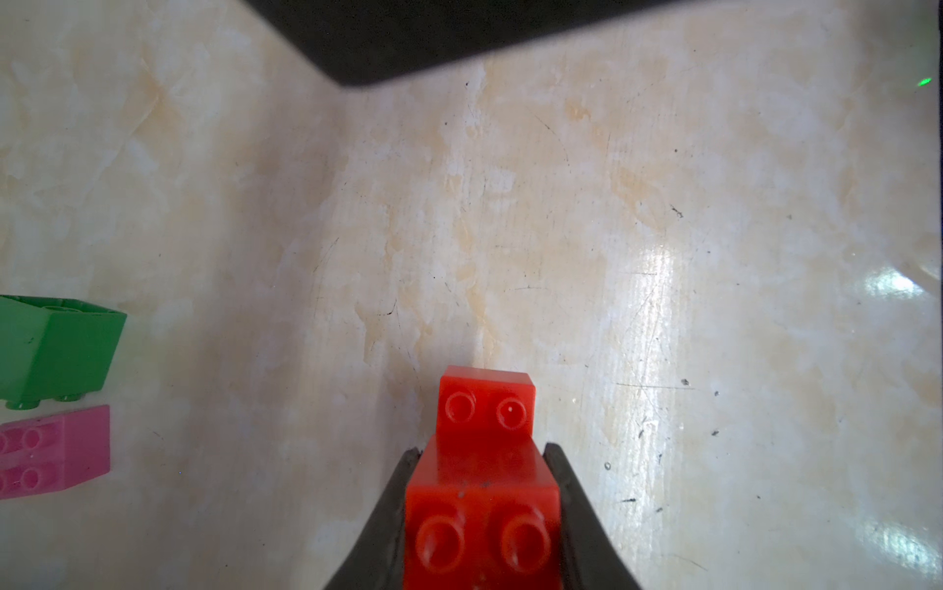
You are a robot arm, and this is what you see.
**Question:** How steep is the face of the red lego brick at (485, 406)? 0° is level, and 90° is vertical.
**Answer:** 8°

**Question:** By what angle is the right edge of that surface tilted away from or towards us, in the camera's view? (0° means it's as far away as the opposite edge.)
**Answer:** away from us by 4°

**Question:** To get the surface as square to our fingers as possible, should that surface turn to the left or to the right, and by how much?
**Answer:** turn it to the left by 3°

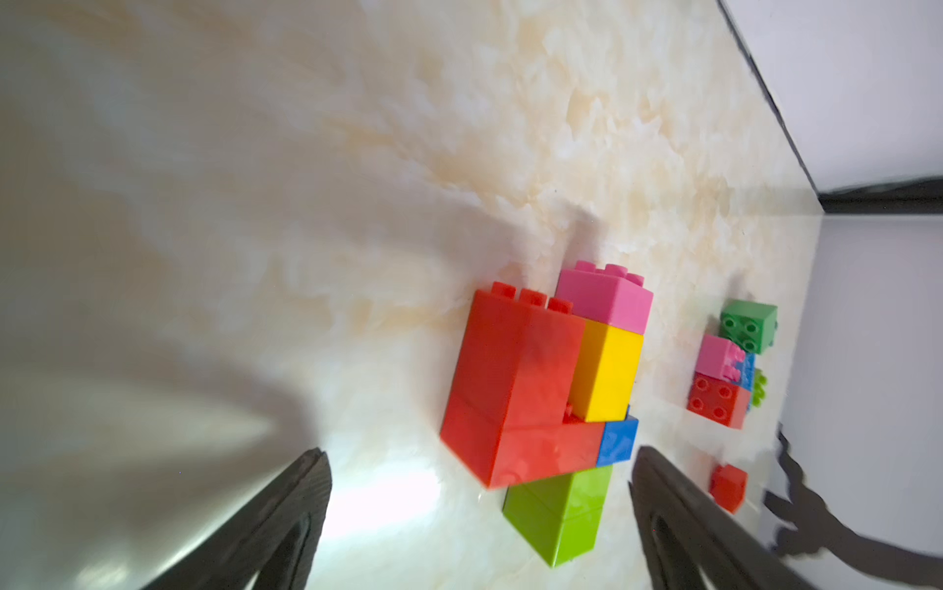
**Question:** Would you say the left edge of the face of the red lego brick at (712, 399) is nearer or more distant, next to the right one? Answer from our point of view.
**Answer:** more distant

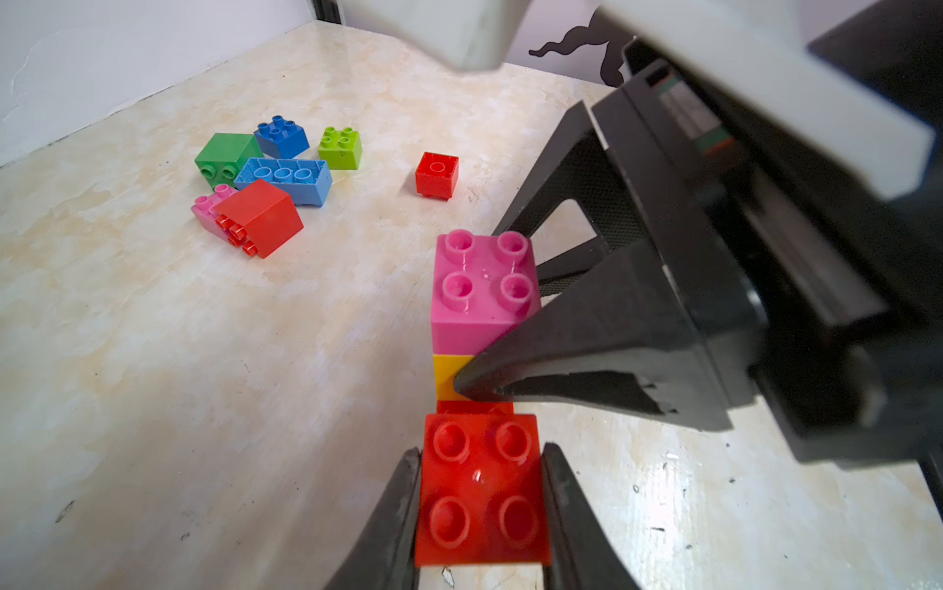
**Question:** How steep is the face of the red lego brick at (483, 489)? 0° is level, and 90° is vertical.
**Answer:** 5°

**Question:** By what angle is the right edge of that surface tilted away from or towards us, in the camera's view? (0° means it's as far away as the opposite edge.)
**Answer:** away from us by 4°

